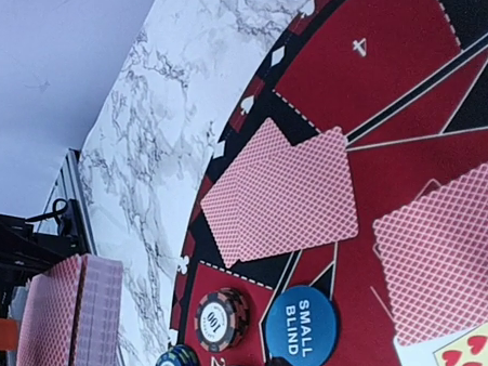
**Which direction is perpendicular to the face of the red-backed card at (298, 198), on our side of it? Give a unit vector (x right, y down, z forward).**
x=-0.70, y=-0.21, z=-0.68

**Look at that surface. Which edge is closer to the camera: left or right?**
the right edge

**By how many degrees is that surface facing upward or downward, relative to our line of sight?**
upward by 13 deg

